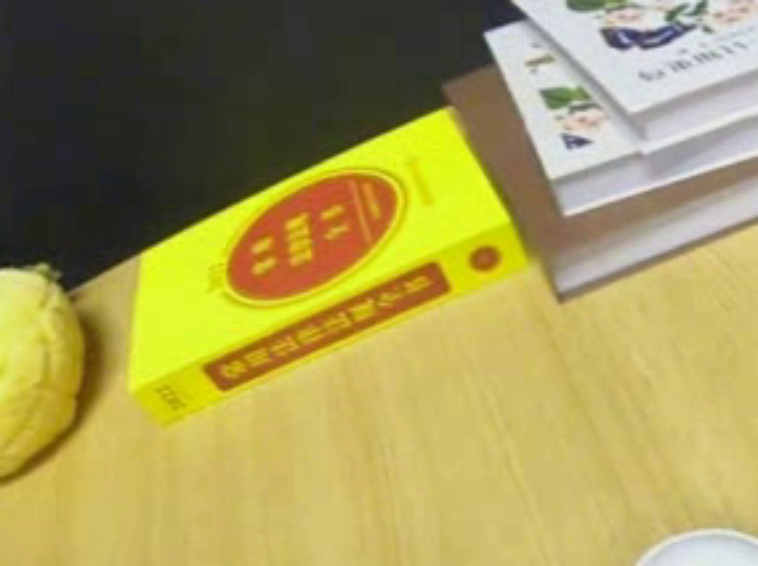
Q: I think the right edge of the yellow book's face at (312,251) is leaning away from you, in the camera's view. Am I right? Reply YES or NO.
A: NO
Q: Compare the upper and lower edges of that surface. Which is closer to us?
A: The lower edge.
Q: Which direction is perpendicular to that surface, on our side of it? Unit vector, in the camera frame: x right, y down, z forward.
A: [-0.41, -0.70, -0.58]
